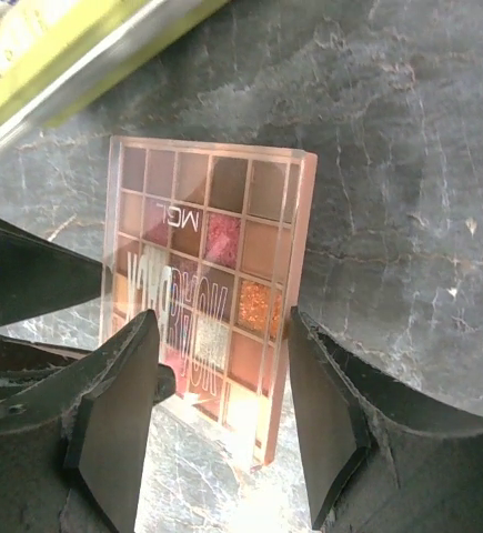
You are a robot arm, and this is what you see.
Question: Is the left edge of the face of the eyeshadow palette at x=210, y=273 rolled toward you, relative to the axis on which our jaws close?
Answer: no

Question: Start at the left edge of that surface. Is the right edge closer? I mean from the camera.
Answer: yes

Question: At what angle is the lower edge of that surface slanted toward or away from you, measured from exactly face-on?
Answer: away by 3°

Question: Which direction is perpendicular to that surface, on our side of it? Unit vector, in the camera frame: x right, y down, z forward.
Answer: (-0.66, 0.02, -0.75)

